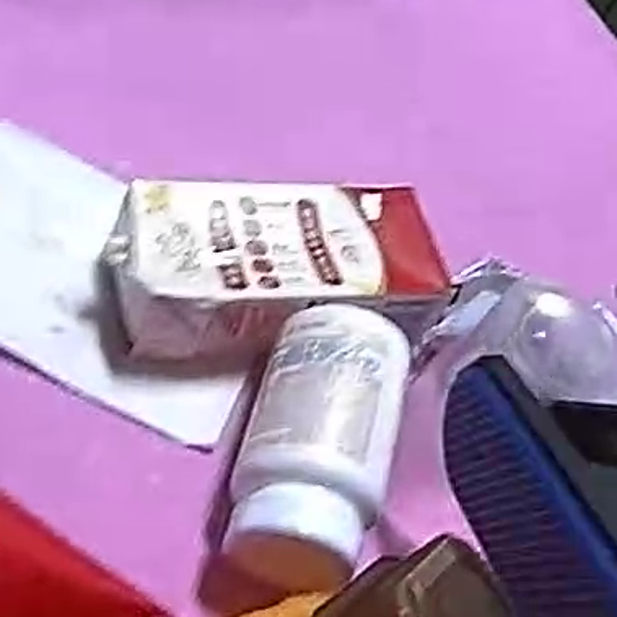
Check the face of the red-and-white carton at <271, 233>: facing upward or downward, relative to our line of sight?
upward
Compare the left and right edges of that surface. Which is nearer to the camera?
the left edge
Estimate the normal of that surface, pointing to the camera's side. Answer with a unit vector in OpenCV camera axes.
[0.30, -0.59, -0.75]
